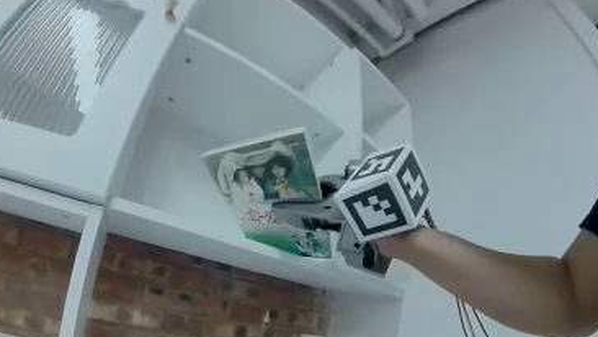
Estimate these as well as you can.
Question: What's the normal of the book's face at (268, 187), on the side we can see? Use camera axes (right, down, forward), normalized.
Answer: (-0.15, 0.42, -0.89)

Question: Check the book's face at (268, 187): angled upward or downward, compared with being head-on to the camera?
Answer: down

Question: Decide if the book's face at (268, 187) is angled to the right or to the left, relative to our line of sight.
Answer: left

